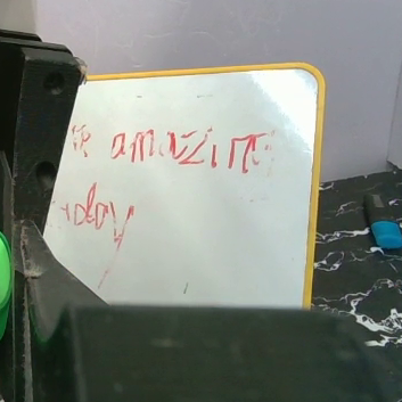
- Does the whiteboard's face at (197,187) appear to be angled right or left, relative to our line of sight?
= left
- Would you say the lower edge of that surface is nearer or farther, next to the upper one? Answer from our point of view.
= nearer
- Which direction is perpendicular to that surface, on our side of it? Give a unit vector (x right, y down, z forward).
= [-0.23, -0.12, -0.97]
